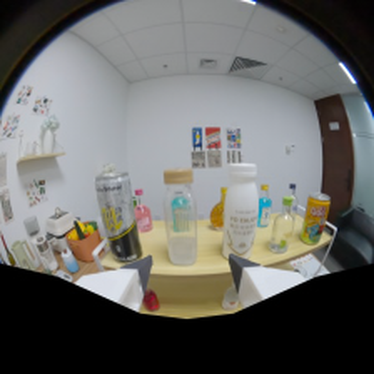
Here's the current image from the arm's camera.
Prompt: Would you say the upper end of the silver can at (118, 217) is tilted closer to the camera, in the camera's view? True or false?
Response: true

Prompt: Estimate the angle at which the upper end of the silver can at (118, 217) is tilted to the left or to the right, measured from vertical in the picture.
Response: left by 14°

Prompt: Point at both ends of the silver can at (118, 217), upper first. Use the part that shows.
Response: (110, 172) and (131, 260)

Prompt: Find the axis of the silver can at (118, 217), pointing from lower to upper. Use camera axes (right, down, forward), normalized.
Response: (-0.07, -0.97, -0.22)

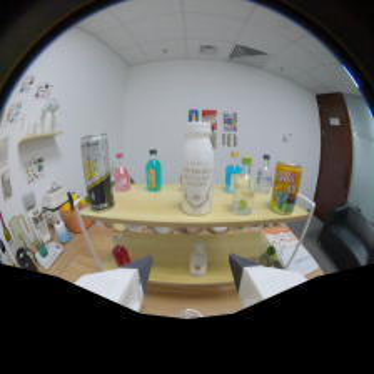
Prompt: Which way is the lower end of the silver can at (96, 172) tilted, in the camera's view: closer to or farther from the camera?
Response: farther

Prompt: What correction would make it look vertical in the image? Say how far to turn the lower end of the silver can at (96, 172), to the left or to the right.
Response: turn it left by 6°

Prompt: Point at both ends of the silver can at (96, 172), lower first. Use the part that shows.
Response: (102, 209) and (95, 134)

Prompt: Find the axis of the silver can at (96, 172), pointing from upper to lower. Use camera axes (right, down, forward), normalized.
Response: (-0.03, 0.95, 0.30)

